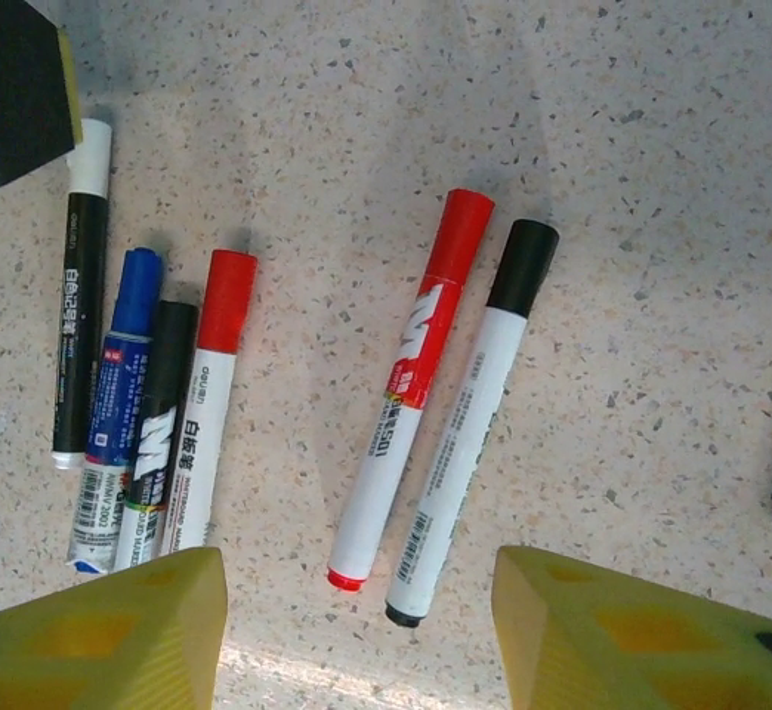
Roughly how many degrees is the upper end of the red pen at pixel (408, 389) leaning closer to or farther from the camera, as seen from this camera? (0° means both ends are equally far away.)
5° closer to the camera
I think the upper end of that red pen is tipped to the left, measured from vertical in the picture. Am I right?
No
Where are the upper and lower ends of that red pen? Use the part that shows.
(472, 191) and (342, 590)
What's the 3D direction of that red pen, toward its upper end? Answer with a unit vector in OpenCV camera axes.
(0.31, -0.95, -0.03)
